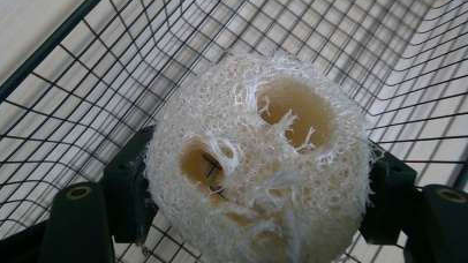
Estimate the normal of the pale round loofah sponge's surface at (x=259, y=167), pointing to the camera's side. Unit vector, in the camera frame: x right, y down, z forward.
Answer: x=0.03, y=-0.33, z=-0.94
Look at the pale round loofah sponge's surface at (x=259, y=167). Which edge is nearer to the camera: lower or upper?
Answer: lower
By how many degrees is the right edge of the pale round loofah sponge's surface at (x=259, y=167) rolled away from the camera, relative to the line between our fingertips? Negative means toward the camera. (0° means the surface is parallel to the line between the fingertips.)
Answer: 0
